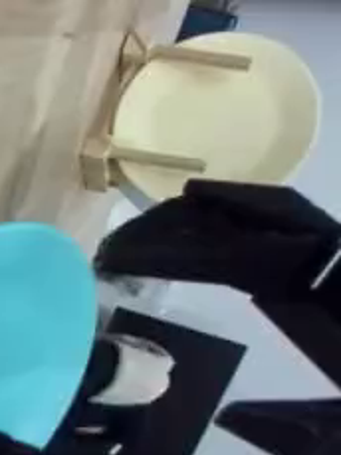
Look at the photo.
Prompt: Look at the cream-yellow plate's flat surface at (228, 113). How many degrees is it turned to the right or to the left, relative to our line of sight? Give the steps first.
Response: Normal (right, down, forward): x=0.20, y=-0.08, z=-0.98
Result: 14° to the right

